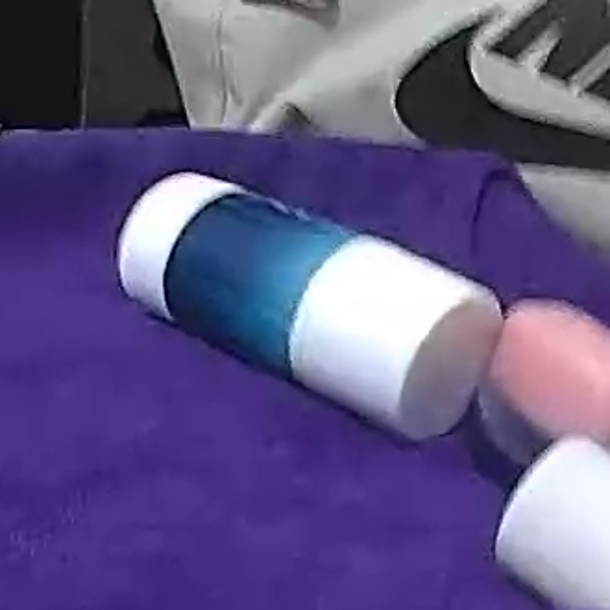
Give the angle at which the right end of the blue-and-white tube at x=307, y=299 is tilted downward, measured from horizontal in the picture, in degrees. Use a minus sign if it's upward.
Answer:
25
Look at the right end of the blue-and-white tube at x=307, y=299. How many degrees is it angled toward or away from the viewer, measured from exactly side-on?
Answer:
Toward the viewer by 33 degrees.
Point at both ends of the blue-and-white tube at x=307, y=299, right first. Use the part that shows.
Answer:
x=480, y=390 and x=127, y=222
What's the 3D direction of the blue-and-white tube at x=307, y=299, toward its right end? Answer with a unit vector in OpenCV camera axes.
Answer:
(0.75, 0.38, -0.54)
